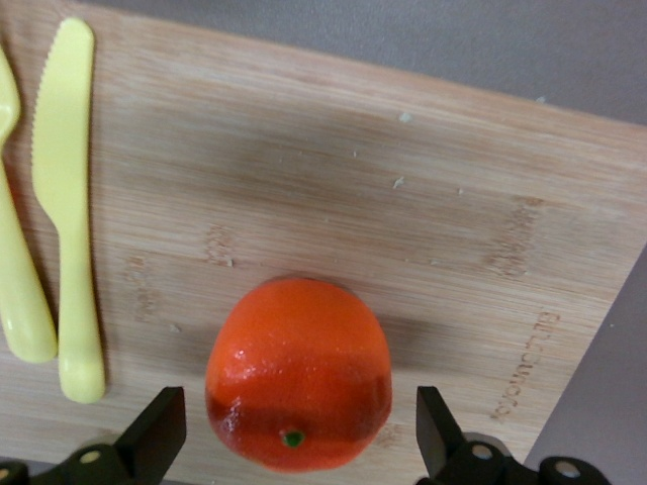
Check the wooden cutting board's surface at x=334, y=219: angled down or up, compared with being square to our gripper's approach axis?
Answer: down
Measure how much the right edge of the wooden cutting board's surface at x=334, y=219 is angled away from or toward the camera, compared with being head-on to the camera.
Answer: 0 degrees
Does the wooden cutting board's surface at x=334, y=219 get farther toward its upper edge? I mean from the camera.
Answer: no
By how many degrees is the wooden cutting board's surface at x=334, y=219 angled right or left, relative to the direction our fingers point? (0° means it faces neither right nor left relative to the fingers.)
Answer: 1 degree left
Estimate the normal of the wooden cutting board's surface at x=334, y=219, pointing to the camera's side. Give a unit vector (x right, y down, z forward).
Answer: x=-0.02, y=0.38, z=-0.93
